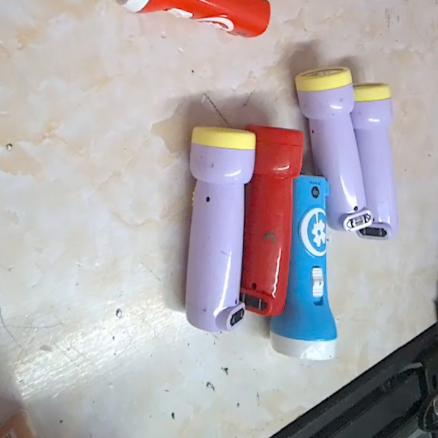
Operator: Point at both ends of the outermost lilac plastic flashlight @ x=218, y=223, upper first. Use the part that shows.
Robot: x=226, y=128 and x=208, y=331
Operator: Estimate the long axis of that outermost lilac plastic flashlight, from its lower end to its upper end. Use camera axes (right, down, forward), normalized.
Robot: [0.11, -0.97, -0.23]
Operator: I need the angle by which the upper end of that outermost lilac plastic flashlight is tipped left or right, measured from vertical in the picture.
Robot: 5° right
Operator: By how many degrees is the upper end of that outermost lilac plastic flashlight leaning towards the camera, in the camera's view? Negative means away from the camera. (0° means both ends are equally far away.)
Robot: 14
